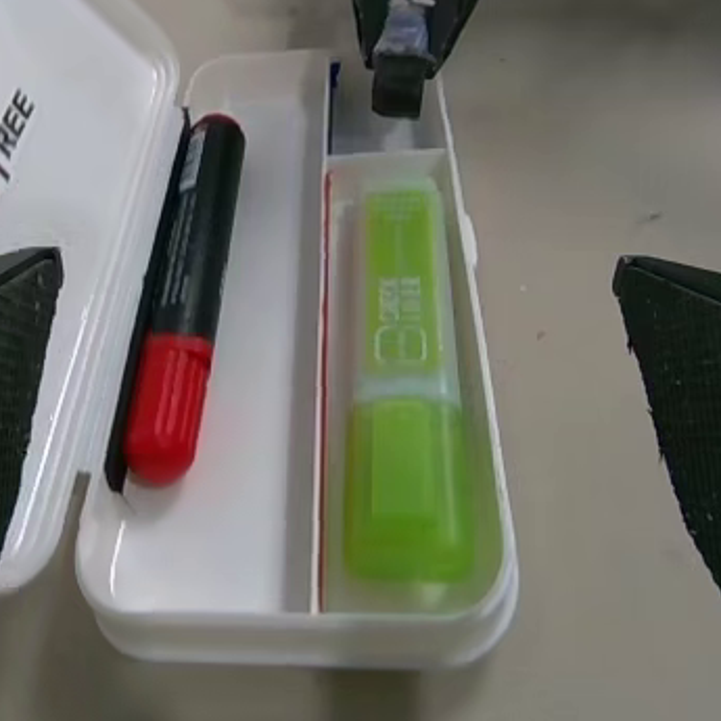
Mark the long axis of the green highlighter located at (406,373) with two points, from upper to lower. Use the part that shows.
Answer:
(403,180) and (410,581)
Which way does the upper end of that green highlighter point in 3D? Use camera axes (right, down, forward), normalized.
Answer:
x=0.03, y=-0.78, z=0.62
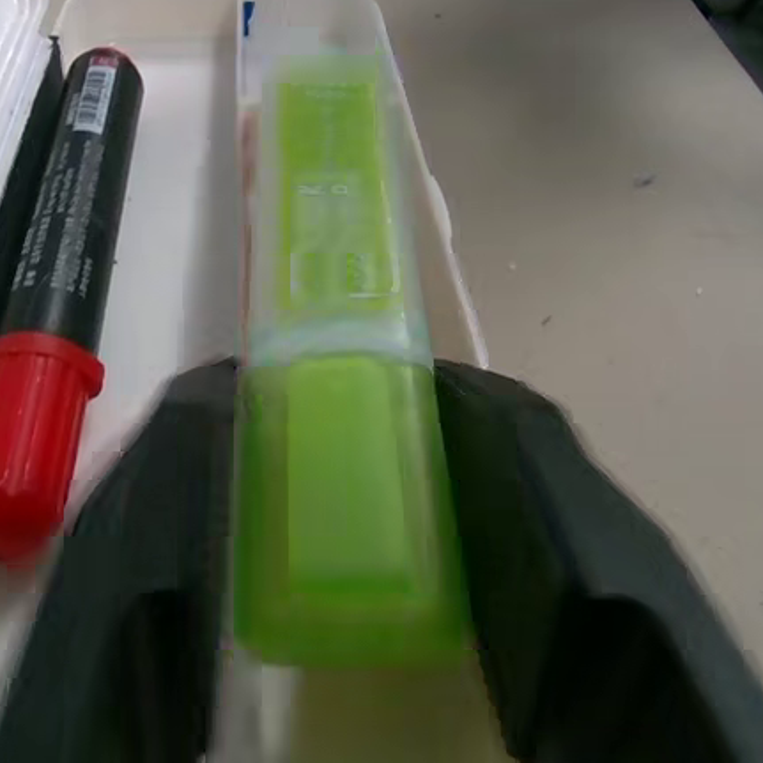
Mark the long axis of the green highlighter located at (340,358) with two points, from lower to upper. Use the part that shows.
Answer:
(368,666) and (311,56)
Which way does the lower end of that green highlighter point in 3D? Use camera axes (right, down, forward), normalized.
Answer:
x=0.11, y=0.78, z=-0.62
